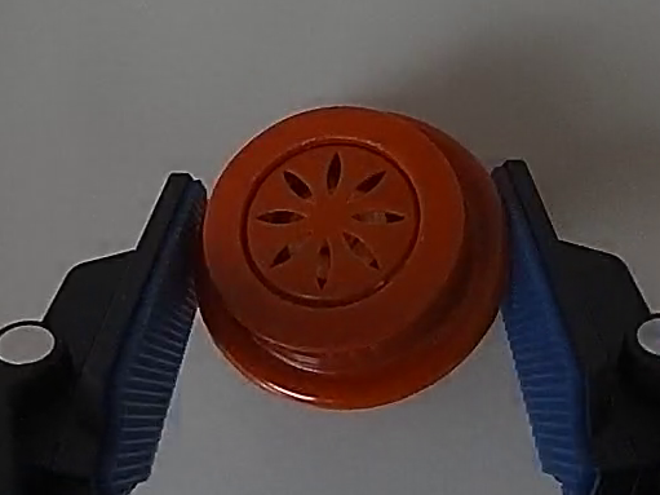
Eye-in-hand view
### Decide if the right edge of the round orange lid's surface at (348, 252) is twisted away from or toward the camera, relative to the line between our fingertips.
Toward.

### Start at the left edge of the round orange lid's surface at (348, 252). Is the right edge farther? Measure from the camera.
Nope.

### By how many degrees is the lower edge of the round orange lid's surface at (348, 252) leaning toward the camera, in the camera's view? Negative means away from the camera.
21

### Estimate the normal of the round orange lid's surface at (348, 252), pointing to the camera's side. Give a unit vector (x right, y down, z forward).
x=-0.22, y=-0.36, z=-0.91

